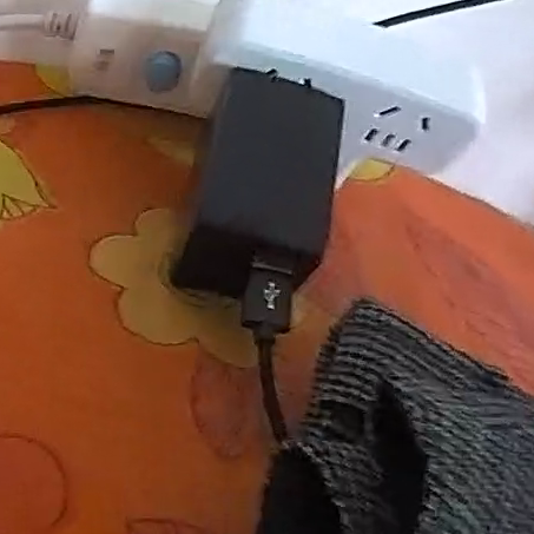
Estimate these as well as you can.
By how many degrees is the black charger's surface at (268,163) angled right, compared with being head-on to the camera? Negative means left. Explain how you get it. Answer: Normal (right, down, forward): [0.32, -0.43, -0.85]
Result: 22
